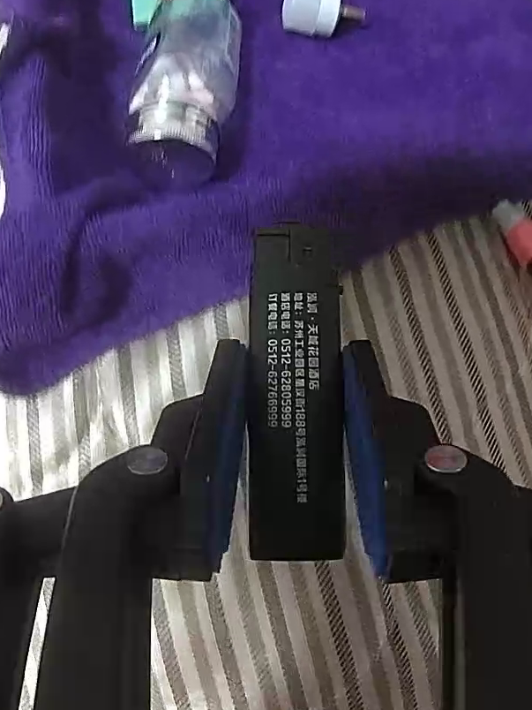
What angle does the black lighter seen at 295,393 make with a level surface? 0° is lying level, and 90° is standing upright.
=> 3 degrees
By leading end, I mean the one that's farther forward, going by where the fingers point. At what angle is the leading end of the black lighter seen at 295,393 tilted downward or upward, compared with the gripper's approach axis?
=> 46 degrees up
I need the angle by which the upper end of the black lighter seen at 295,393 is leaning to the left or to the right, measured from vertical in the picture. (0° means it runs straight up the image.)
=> 1 degree right
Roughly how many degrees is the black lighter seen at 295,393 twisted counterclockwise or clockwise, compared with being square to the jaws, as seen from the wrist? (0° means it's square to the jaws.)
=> 1 degree CW
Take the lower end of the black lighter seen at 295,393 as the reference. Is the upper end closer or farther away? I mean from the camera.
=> farther away
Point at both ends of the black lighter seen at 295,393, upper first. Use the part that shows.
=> 297,224 and 293,560
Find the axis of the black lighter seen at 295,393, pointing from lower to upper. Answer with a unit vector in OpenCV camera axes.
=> (0.03, -0.97, 0.24)
